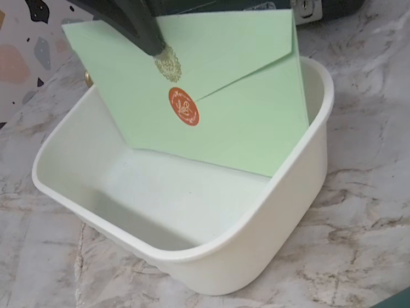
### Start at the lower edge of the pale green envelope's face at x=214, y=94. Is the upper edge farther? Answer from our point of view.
no

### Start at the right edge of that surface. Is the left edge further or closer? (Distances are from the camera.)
further

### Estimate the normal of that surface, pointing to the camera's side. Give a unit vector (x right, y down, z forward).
[-0.60, 0.55, -0.58]

